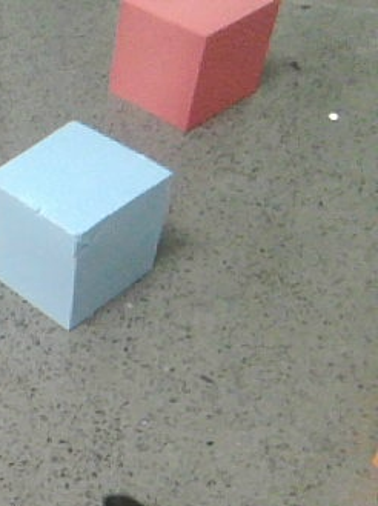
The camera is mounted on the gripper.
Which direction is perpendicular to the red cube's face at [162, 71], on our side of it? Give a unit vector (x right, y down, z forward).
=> x=-0.64, y=0.46, z=-0.61
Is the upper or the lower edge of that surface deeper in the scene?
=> The lower edge
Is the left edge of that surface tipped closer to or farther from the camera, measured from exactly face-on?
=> Farther from the camera
